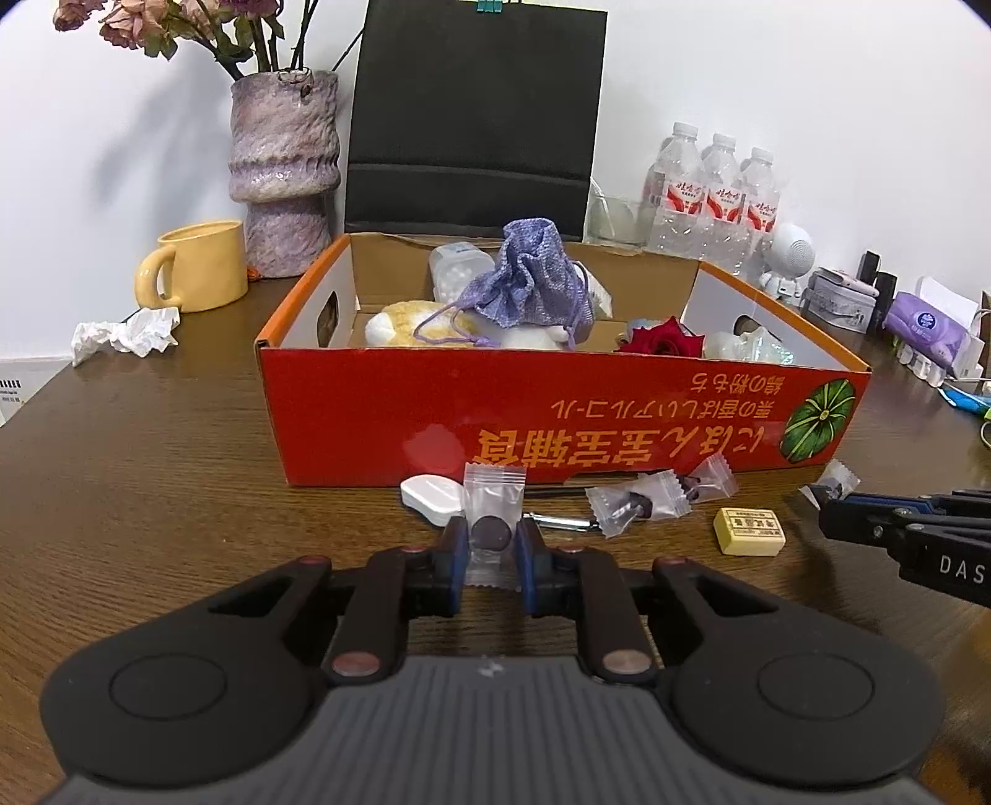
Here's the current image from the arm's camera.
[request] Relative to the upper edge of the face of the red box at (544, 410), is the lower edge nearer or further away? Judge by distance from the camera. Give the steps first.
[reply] Normal (right, down, forward): [0.13, 0.57, -0.81]
Result: Further away
